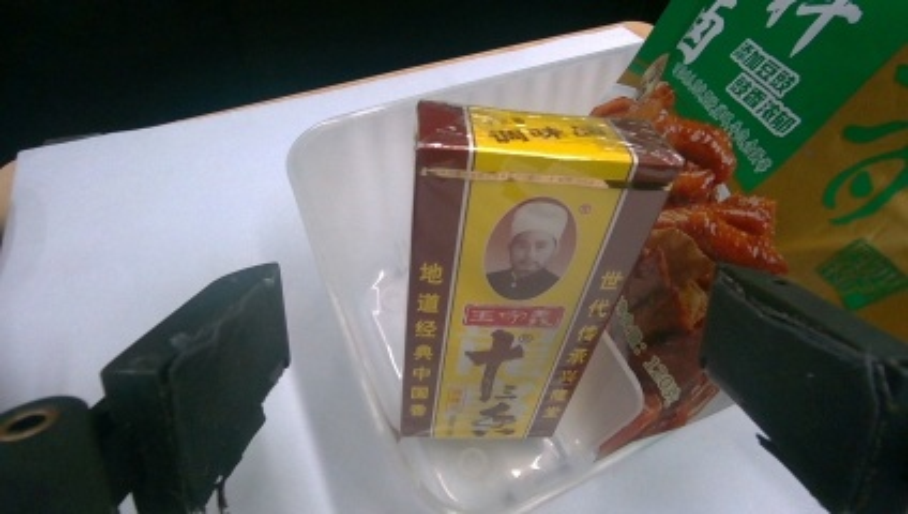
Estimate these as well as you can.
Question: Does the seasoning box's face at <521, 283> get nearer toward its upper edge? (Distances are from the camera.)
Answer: yes

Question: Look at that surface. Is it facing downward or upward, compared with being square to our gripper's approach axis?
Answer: downward

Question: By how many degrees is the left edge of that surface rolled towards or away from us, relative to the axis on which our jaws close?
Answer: towards us by 2°

